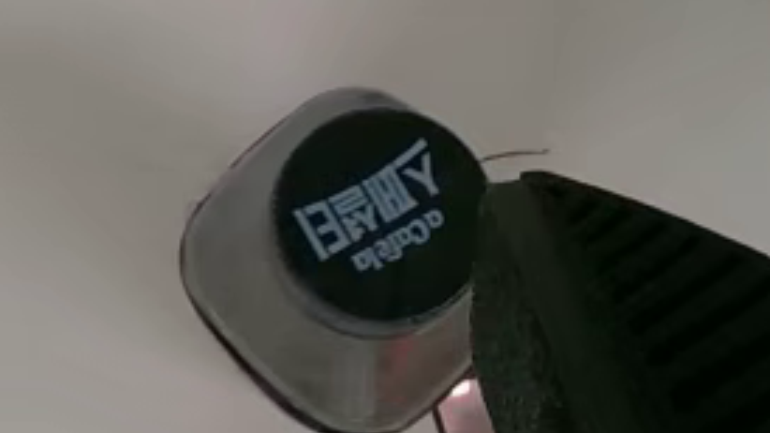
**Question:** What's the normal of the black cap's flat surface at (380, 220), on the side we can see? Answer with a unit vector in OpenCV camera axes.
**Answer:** x=0.09, y=-0.18, z=-0.98

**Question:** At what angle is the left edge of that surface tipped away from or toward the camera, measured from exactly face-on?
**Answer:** 5° toward.

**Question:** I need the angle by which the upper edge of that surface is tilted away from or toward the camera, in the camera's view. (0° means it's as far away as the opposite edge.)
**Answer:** 10° away.

